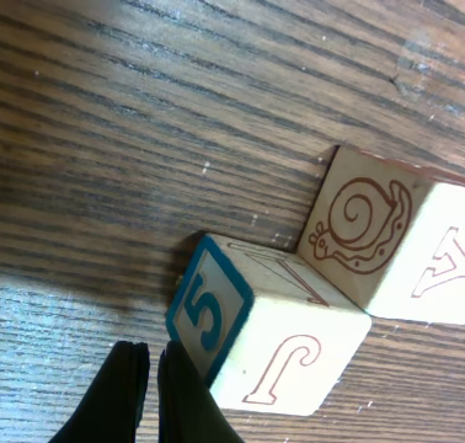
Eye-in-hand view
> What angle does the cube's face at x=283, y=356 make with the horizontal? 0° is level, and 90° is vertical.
1 degree.
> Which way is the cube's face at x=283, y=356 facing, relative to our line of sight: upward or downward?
Down.
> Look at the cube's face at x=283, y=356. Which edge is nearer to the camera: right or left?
Left.
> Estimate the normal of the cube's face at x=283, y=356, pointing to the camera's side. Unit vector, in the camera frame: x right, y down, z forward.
(0.41, 0.38, -0.83)
